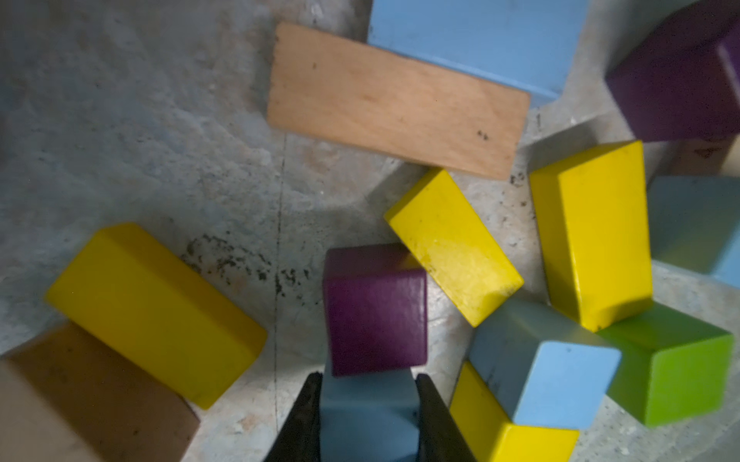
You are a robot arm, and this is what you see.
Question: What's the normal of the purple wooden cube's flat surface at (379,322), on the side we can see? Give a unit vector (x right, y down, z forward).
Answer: (0.09, 0.20, -0.98)

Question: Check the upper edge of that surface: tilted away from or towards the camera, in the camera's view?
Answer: Towards

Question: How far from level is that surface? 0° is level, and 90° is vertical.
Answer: 1 deg

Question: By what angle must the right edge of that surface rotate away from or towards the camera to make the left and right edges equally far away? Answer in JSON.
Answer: {"turn": "towards", "degrees": 8}

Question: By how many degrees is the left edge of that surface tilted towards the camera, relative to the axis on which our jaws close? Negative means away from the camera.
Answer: 4

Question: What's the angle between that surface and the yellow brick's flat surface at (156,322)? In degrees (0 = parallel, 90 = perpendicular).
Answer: 1 deg

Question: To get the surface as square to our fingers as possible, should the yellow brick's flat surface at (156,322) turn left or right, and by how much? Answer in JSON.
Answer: {"turn": "left", "degrees": 6}

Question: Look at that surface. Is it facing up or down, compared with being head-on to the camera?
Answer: Down

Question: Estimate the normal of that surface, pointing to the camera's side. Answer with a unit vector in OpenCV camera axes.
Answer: (0.12, 0.21, -0.97)

